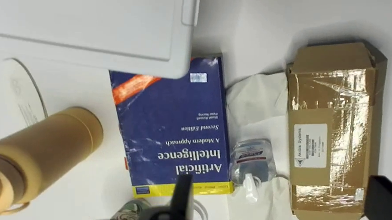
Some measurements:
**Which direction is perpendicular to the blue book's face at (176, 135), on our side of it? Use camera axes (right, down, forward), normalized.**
[-0.11, 0.24, -0.97]

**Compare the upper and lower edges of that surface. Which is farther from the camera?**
the lower edge

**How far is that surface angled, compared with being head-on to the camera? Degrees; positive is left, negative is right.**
10

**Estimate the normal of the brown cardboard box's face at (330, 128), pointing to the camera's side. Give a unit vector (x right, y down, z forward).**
[-0.27, 0.28, -0.92]

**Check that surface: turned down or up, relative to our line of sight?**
down

